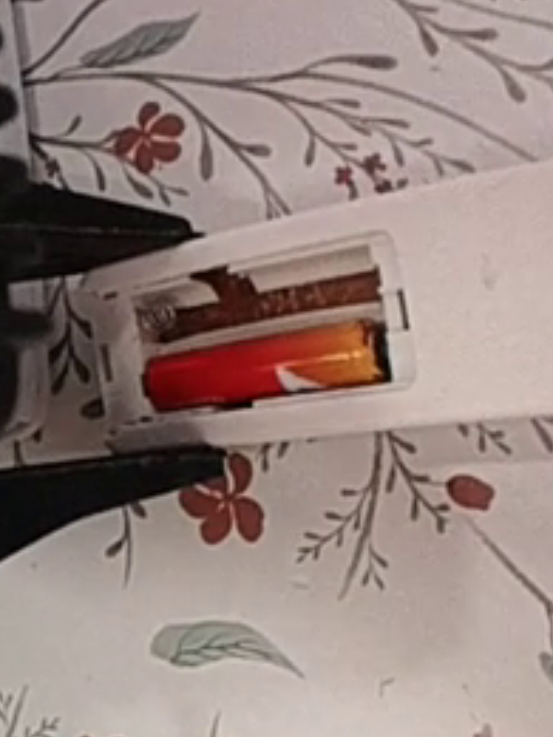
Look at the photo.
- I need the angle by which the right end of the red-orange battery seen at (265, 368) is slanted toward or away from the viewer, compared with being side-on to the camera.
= Toward by 26 degrees
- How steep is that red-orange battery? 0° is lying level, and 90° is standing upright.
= 4 degrees
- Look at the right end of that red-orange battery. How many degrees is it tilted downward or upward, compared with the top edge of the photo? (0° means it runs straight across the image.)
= Up by 10 degrees
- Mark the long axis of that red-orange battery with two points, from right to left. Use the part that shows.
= (385, 348) and (146, 389)
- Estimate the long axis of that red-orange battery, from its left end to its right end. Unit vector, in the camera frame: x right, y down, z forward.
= [0.89, -0.17, -0.42]
